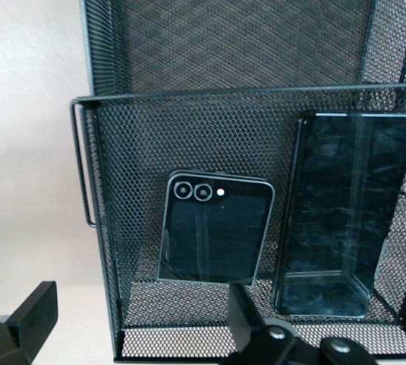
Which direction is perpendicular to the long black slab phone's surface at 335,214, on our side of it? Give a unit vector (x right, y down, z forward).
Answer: x=0.06, y=0.33, z=-0.94
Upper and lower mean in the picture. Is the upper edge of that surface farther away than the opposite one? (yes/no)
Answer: No
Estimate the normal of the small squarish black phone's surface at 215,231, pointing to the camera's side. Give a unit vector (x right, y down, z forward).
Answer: x=0.07, y=0.31, z=-0.95
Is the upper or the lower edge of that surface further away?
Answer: The lower edge
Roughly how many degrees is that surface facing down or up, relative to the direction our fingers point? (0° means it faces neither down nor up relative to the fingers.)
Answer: 11 degrees down
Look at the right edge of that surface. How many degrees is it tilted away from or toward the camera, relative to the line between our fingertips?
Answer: 4 degrees toward the camera
